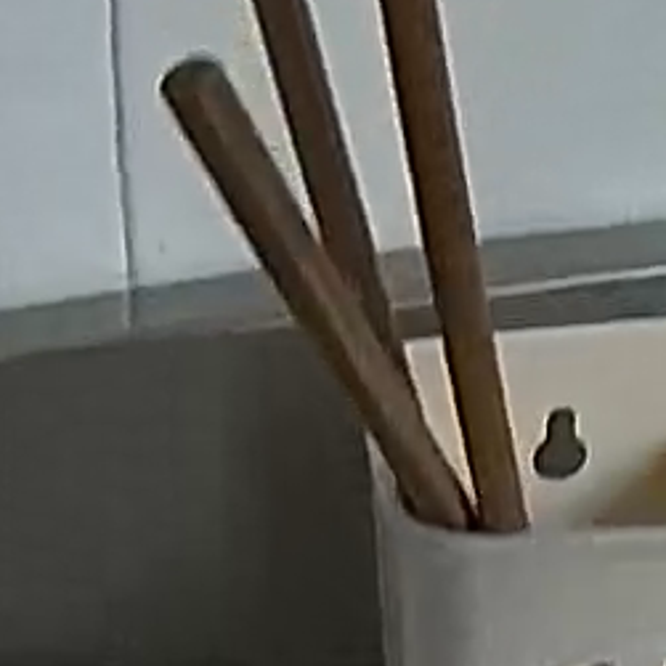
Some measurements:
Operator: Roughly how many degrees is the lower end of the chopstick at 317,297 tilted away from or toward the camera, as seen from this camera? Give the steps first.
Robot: Ends: lower 460,531; upper 181,61
Axis, upper to lower (right, down, forward): (0.40, 0.64, 0.66)
Result: Away by 42°
